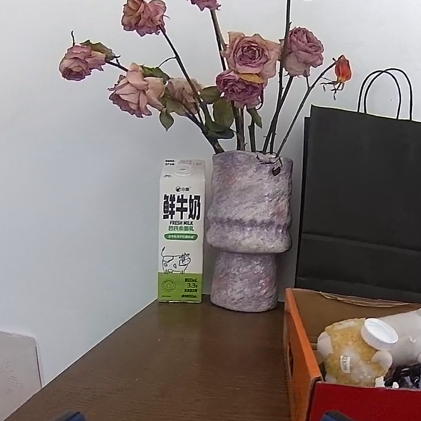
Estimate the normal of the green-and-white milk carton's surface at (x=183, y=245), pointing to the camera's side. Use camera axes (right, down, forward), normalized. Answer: [0.01, 0.00, -1.00]
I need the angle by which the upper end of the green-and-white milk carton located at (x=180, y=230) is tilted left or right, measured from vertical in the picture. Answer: 1° left.
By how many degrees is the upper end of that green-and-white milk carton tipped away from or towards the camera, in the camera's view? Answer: 3° towards.
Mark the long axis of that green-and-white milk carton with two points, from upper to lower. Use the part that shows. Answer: (x=179, y=159) and (x=181, y=302)
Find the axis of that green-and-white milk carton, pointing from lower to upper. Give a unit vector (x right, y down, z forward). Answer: [0.00, -1.00, 0.01]
